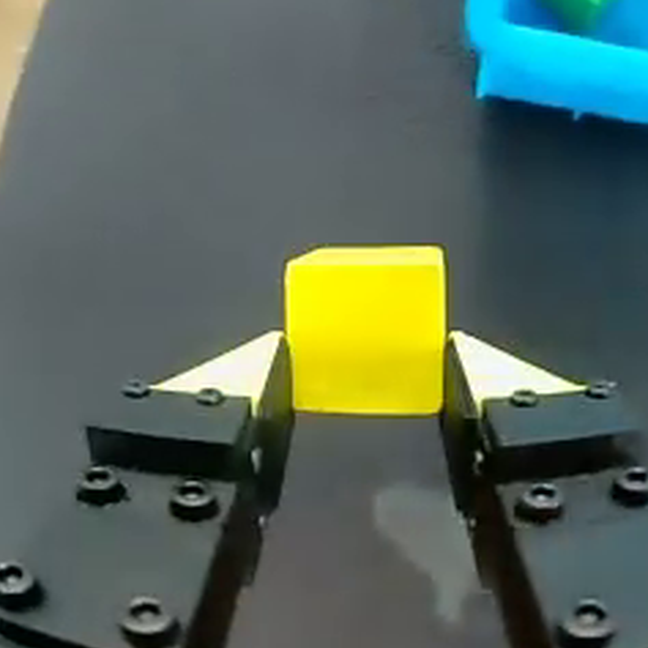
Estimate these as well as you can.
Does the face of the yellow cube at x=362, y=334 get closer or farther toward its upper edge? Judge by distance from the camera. closer
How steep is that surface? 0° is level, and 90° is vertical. 13°
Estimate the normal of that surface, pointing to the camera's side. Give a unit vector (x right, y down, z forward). [-0.13, 0.32, -0.94]
